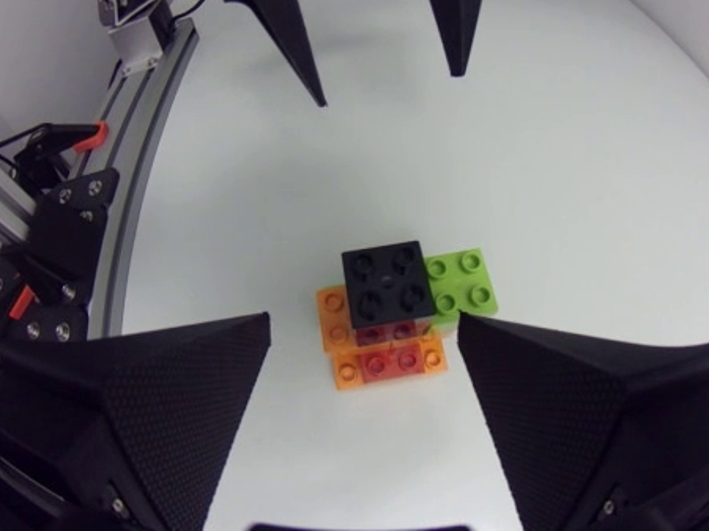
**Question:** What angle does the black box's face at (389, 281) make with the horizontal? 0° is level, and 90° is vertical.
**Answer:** 3°

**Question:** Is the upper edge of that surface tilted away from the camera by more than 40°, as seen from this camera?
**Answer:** no

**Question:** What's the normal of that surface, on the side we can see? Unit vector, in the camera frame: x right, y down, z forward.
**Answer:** [-0.08, -0.36, -0.93]

